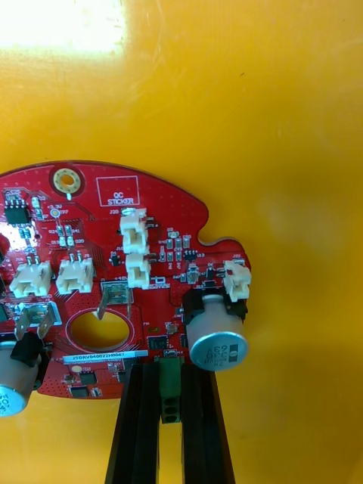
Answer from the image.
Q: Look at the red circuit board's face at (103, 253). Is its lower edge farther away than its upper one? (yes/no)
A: Yes
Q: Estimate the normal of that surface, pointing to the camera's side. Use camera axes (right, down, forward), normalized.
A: x=0.08, y=0.42, z=-0.90
